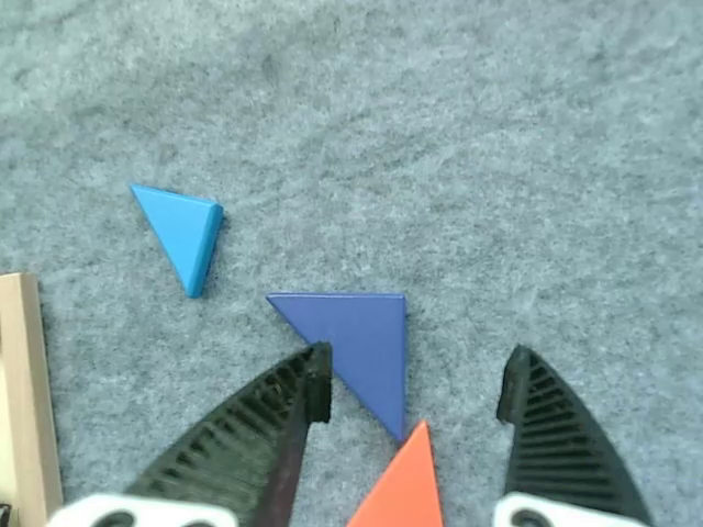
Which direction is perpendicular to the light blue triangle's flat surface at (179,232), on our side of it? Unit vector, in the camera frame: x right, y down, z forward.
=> (-0.16, -0.12, -0.98)
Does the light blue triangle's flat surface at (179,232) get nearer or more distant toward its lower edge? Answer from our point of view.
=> nearer
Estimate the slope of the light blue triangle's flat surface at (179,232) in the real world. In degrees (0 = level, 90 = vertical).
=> 2°
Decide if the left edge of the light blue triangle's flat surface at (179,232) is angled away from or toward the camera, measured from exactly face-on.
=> away
